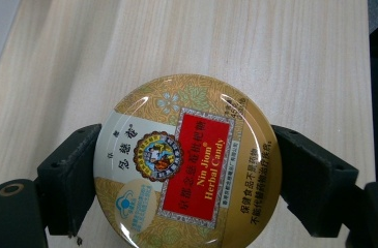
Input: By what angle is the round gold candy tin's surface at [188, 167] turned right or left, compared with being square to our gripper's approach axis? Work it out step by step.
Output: Normal (right, down, forward): [0.10, -0.11, -0.99]
Fingers: [-0.11, -0.30, 0.95]
Result: 1 deg left
